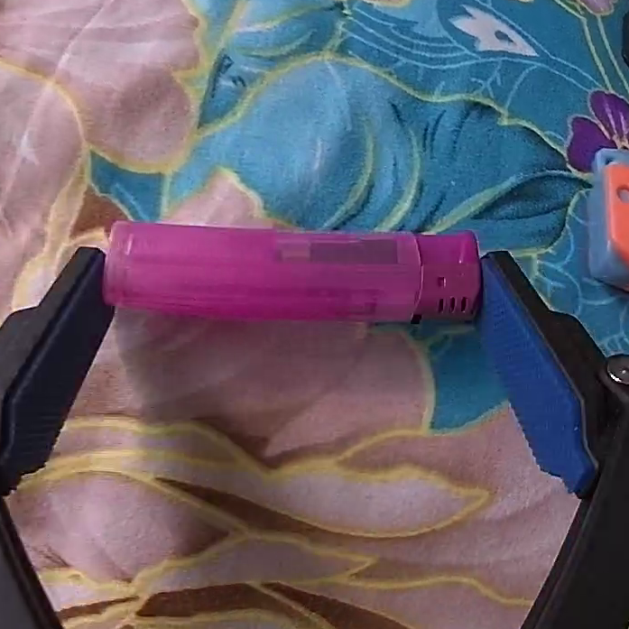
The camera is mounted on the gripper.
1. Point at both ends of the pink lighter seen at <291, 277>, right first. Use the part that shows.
<479, 275> and <104, 265>
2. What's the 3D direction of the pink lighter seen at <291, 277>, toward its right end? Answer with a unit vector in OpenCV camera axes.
[1.00, 0.02, 0.06]
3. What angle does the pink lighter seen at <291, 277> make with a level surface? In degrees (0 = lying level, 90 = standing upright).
2°.
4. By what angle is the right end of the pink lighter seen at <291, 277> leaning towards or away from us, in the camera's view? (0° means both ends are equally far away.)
Away by 1°.
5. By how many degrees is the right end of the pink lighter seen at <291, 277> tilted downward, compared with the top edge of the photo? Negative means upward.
2
